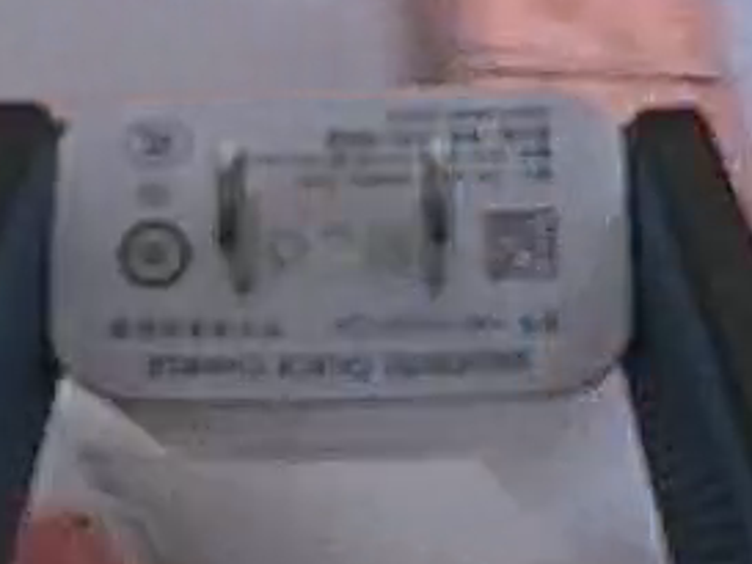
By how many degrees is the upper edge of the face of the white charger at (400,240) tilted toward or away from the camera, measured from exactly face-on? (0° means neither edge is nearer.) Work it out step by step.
Normal (right, down, forward): x=0.06, y=-0.28, z=-0.96
Result: 17 degrees away

